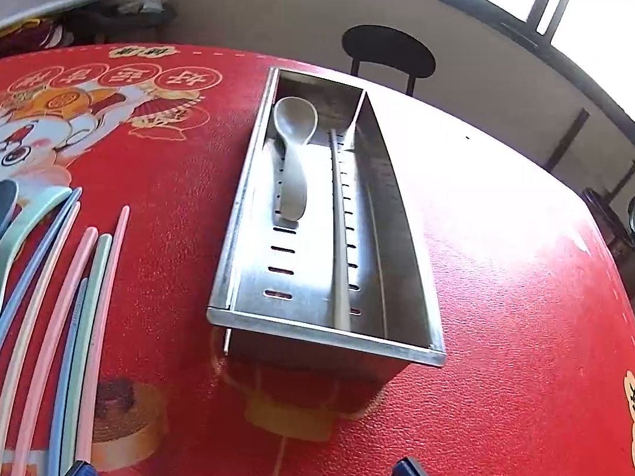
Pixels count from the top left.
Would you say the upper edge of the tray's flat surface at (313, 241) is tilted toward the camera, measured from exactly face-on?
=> no
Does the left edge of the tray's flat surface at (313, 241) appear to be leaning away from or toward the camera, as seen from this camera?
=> toward
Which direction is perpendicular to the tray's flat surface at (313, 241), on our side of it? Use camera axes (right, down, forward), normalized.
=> (0.27, -0.69, -0.67)
